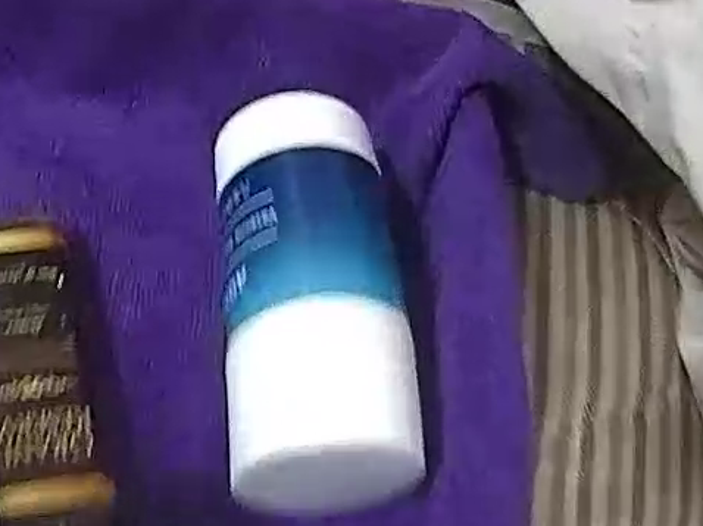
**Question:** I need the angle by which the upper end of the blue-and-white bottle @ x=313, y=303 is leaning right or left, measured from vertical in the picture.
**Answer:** left by 6 deg

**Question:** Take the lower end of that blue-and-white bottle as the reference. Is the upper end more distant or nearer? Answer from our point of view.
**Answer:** more distant

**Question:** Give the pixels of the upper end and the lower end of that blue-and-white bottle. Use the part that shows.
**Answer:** x=283, y=91 and x=325, y=516

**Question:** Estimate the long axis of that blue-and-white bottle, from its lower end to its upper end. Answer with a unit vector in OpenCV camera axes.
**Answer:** (-0.13, -0.84, 0.53)

